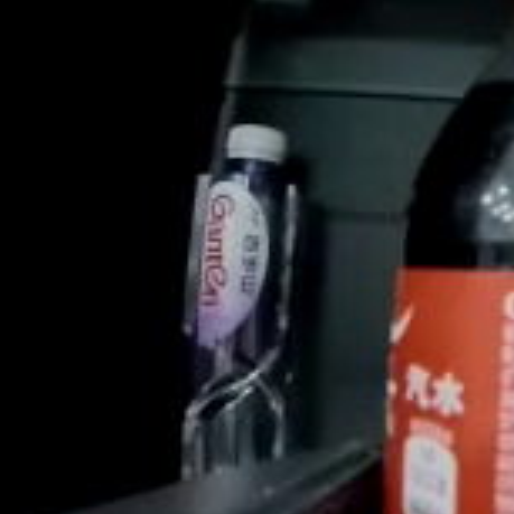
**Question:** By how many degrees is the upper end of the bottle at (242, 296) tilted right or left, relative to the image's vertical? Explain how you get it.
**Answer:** Ends: upper (262, 125); lower (238, 474)
Result: Right by 4 deg.

